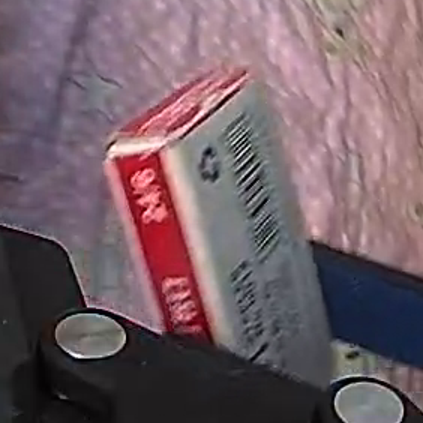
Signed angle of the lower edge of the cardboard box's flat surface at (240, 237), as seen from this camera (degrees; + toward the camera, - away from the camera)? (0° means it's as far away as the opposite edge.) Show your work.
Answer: Normal (right, down, forward): (0.83, -0.06, -0.55)
Result: 5
